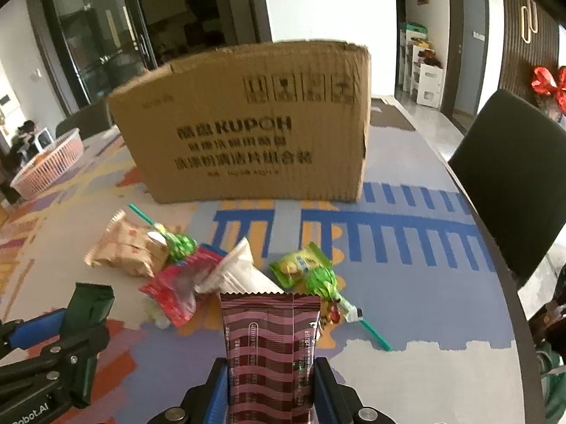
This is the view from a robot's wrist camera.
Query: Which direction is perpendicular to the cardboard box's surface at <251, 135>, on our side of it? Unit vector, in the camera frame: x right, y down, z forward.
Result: (-0.14, 0.68, -0.72)
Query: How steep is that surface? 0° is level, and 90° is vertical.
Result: 88°
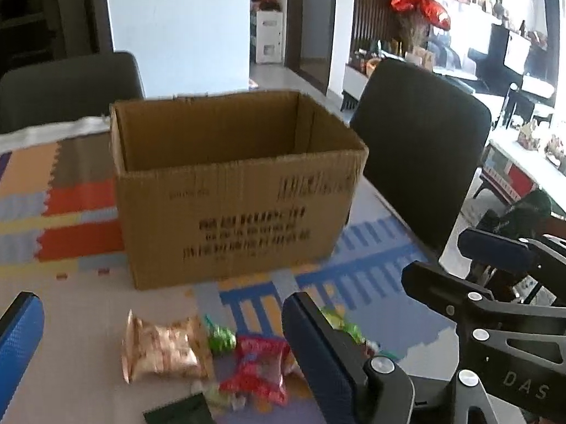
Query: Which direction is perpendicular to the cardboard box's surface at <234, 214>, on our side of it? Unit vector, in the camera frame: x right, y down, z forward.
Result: (0.36, 0.67, -0.65)
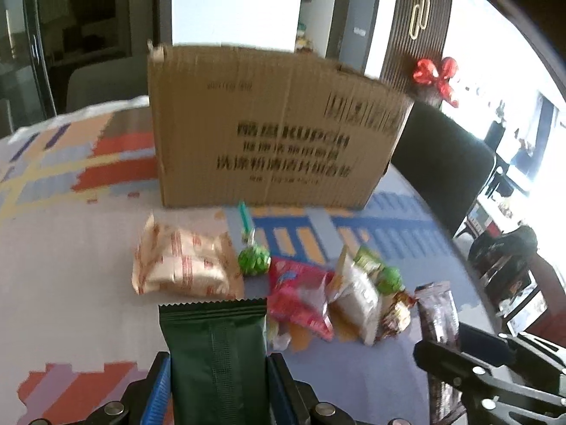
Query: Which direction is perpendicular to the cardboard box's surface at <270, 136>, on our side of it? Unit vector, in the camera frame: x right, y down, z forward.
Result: (0.24, 0.68, -0.69)
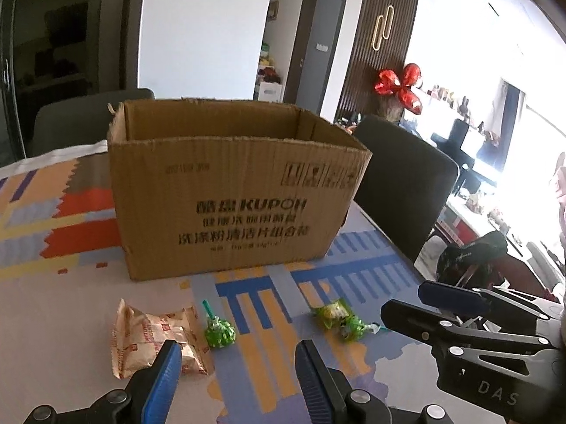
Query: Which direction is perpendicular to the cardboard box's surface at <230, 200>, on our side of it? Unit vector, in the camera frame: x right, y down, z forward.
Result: (0.37, 0.60, -0.71)
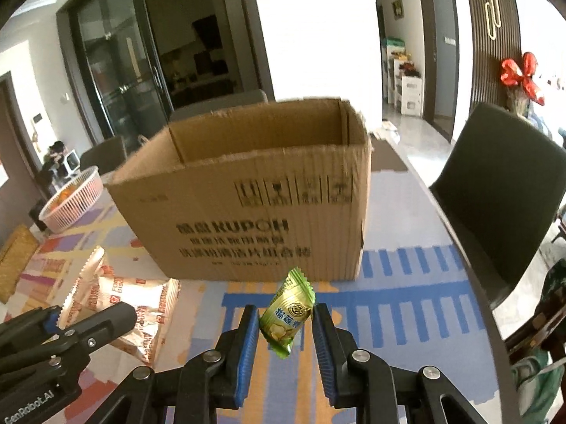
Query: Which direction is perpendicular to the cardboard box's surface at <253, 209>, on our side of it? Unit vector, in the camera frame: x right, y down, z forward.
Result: (-0.11, 0.66, -0.74)
